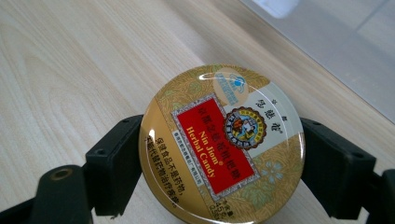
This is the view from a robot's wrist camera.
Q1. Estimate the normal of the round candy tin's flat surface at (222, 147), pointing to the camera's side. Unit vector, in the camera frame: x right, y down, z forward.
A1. [-0.03, -0.21, -0.98]

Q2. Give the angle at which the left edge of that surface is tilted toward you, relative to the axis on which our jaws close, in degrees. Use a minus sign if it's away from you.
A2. -2

